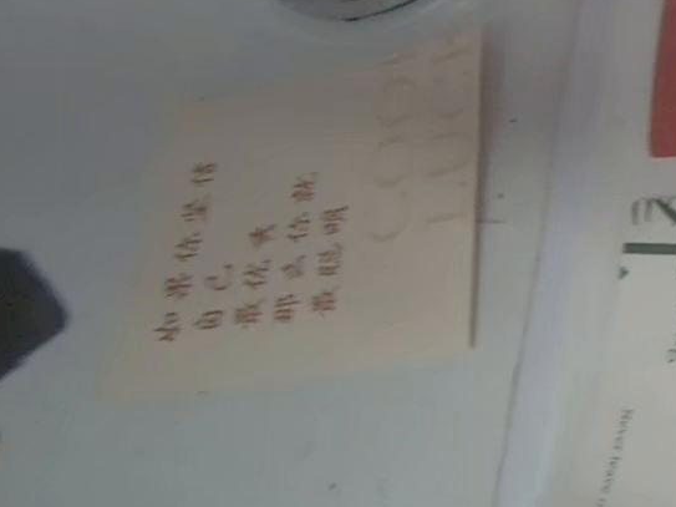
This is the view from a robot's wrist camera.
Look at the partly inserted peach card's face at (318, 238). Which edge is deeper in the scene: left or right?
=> The left edge.
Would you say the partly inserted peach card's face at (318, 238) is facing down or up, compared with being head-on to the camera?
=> Up.
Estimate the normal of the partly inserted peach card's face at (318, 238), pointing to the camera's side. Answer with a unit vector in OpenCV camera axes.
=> (-0.76, -0.18, -0.62)
